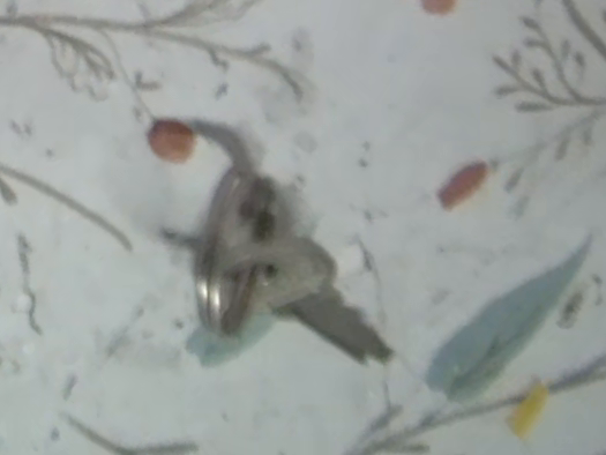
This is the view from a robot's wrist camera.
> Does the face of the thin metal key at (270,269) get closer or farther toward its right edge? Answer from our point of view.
Farther.
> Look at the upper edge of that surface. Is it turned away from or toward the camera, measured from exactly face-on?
Toward.
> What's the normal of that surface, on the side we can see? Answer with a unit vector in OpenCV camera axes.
[0.64, 0.57, -0.52]
